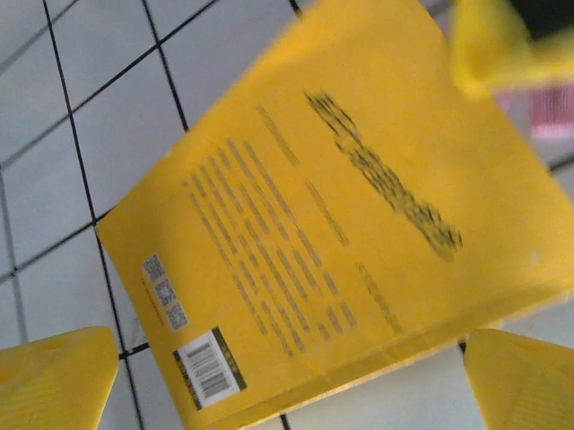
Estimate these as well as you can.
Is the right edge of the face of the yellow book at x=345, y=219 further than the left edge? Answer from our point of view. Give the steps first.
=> Normal (right, down, forward): [-0.46, 0.13, -0.88]
Result: No.
